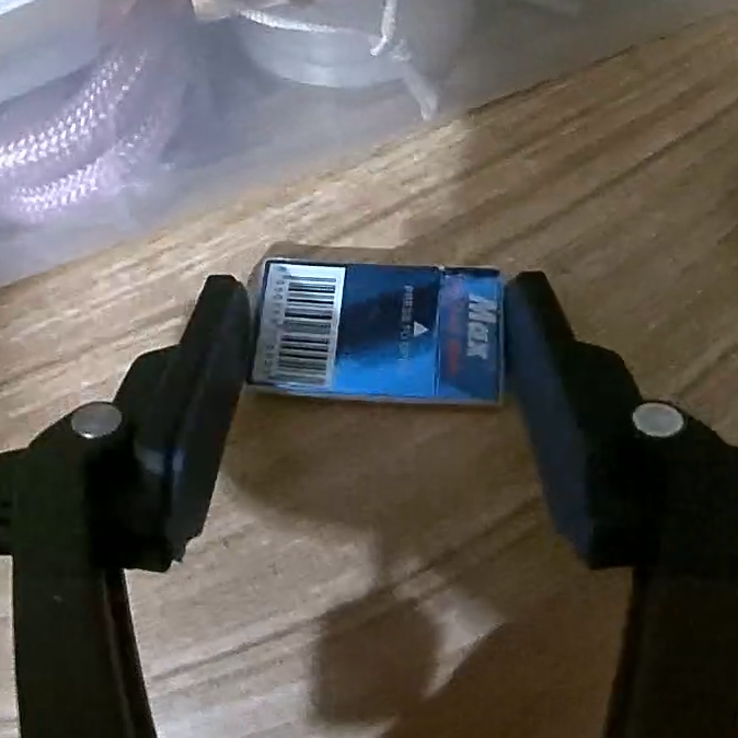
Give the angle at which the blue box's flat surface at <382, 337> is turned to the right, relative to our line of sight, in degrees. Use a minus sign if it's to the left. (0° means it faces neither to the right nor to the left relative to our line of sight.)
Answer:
-2
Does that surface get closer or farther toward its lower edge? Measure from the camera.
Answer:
Closer
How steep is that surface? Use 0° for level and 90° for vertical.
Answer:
5°
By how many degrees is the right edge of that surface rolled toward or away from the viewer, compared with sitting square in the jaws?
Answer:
3° toward
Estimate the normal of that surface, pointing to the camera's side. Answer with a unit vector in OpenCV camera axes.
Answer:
[-0.05, -0.20, -0.98]
